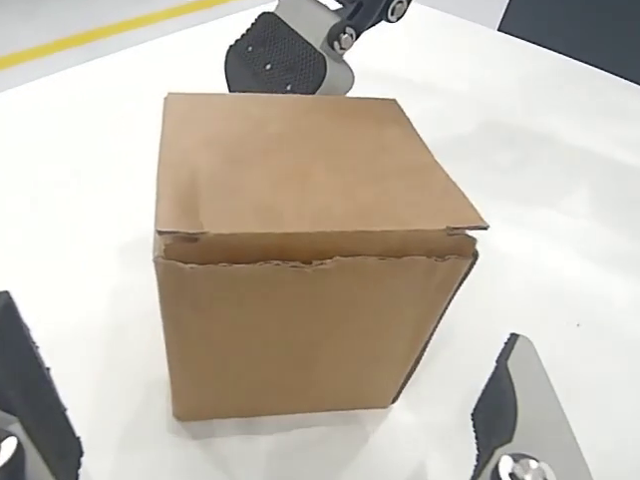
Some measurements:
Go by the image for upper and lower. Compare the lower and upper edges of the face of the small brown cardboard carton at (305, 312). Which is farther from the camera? Lower
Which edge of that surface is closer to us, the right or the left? Left
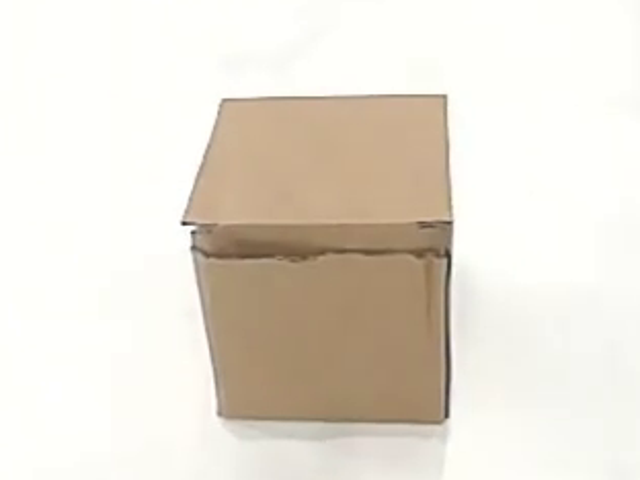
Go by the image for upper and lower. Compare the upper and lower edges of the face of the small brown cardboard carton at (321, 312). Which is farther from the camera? Lower
